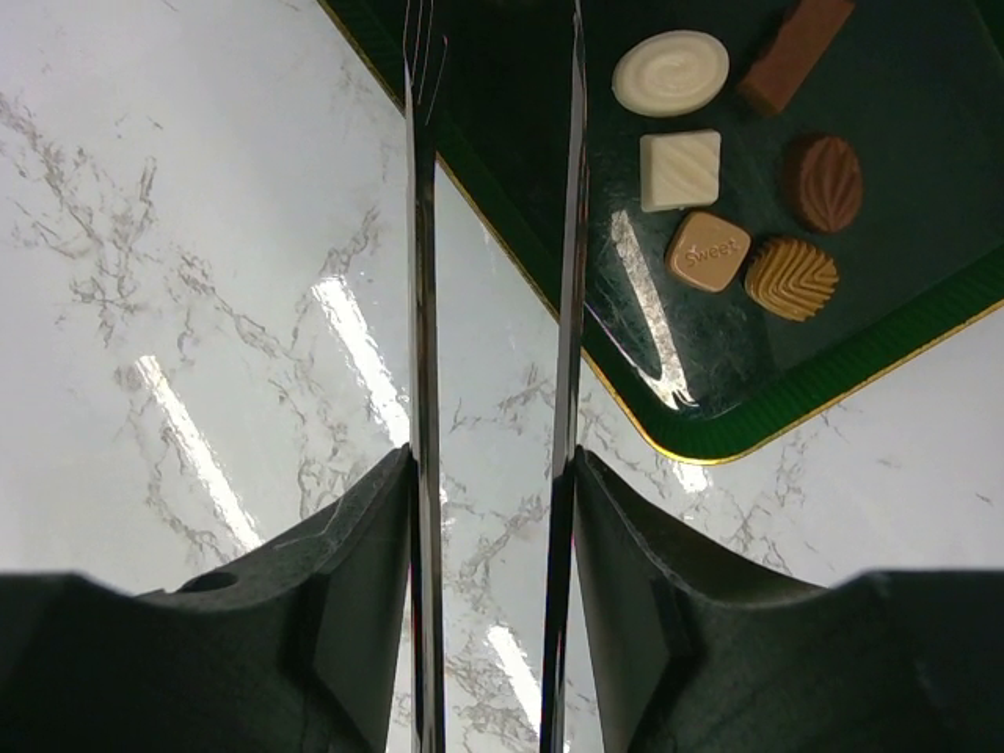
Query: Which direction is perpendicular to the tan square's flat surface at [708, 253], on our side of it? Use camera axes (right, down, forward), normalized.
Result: [-0.12, 0.33, -0.94]
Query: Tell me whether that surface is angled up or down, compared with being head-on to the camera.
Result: Down
